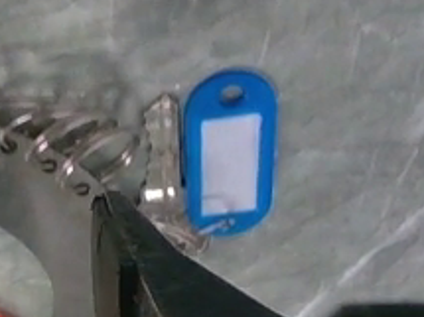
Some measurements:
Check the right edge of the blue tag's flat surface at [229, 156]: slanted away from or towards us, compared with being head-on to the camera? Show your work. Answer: Normal (right, down, forward): [0.22, 0.65, -0.73]
Result: Away.
